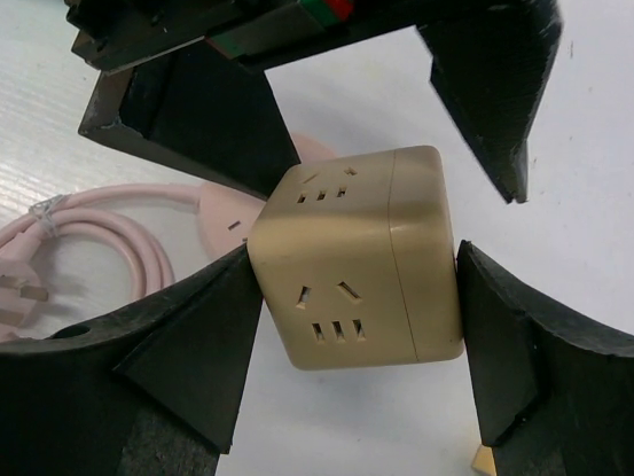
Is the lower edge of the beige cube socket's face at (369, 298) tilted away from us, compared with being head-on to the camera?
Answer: yes
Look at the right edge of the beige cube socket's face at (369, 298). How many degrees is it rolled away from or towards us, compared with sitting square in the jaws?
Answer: towards by 4 degrees
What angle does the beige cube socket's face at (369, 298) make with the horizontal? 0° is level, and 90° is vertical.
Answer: 52 degrees
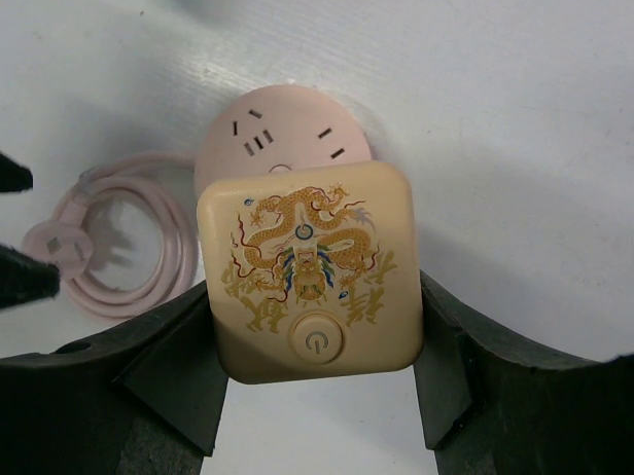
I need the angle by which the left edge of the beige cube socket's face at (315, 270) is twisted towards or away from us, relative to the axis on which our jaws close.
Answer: 0 degrees
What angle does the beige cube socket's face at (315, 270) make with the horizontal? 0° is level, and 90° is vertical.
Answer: 8 degrees
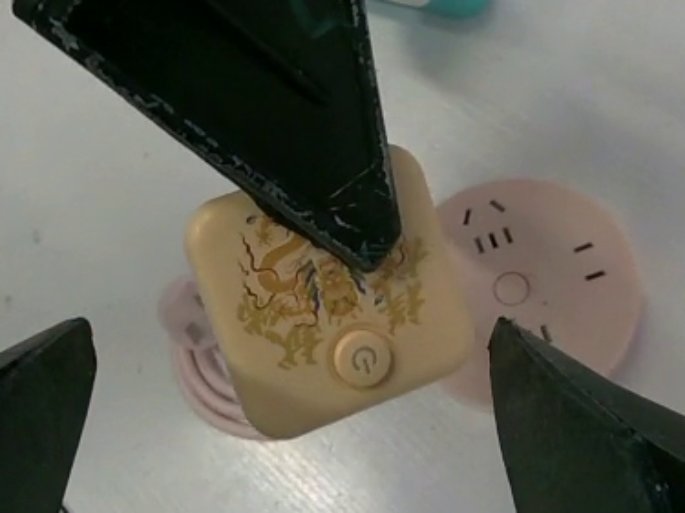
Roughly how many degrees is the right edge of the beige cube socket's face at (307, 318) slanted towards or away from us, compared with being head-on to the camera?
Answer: away by 8 degrees
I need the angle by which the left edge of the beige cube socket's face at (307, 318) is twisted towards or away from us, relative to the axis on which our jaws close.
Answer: towards by 9 degrees
